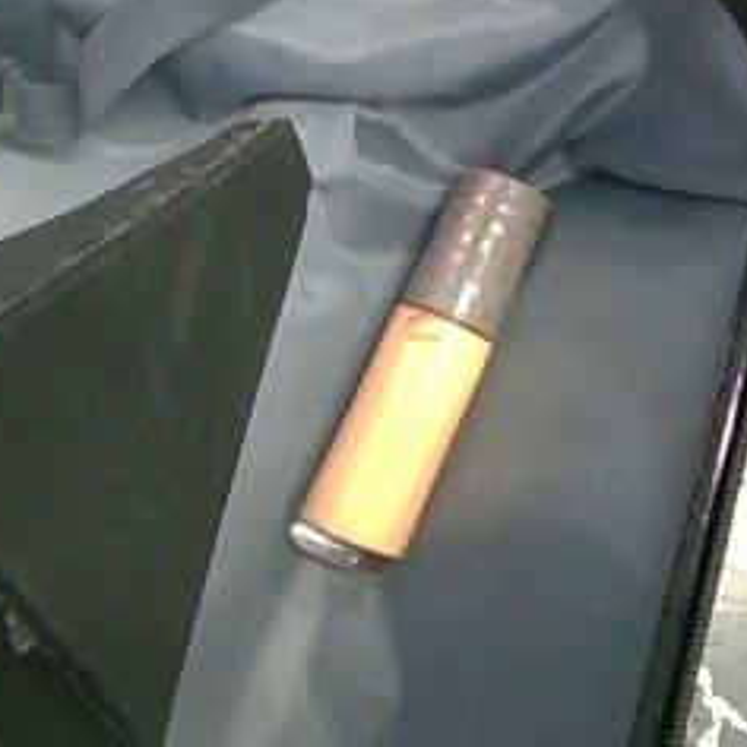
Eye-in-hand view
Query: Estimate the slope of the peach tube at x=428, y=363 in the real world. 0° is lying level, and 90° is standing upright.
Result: 1 degree
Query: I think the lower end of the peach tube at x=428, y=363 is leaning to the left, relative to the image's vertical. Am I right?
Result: yes
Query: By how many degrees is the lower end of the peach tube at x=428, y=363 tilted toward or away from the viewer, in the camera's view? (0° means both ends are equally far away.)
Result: toward the viewer by 5 degrees
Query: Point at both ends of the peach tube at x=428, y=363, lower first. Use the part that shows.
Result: x=332, y=564 and x=515, y=181
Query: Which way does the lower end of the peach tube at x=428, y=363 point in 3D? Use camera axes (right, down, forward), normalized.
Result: (-0.43, 0.90, -0.06)
